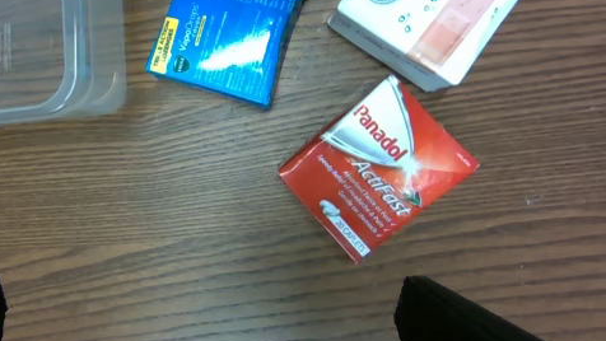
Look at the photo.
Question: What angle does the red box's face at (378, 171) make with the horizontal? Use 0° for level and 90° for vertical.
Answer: 2 degrees

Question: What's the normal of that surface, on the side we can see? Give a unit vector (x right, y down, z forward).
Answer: x=0.04, y=0.06, z=-1.00

